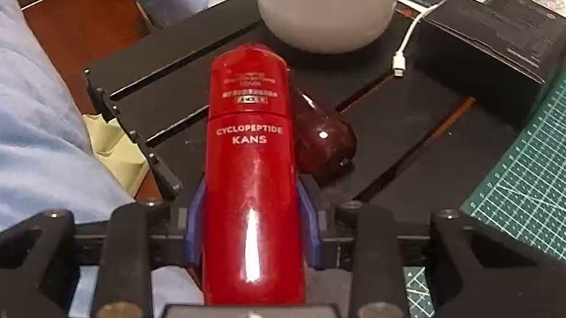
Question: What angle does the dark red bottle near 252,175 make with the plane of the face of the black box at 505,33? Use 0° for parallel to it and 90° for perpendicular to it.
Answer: 11 degrees.

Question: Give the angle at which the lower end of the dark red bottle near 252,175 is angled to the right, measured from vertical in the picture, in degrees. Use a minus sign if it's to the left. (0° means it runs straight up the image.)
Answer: 0

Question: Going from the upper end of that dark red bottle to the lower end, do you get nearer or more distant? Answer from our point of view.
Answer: Nearer.

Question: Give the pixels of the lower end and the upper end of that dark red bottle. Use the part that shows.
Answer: 251,305 and 252,44

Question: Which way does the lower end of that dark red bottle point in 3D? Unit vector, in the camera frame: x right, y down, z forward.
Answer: (0.04, 0.88, -0.47)

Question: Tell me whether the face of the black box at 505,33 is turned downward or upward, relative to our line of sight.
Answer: Upward.

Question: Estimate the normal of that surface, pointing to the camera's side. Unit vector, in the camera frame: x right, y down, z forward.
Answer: (-0.04, -0.63, -0.78)

